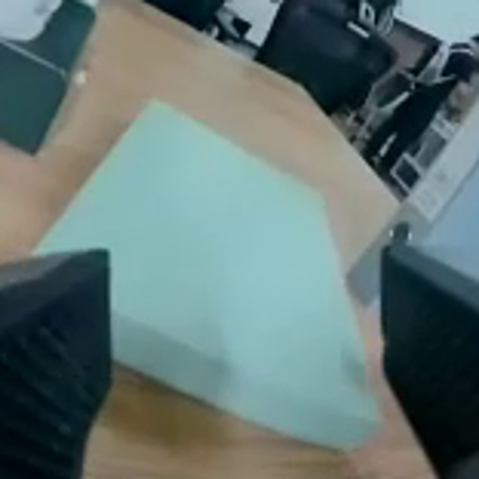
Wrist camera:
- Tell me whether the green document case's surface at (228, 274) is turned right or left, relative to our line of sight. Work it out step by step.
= Normal (right, down, forward): (0.52, -0.70, -0.48)
Result: Right.
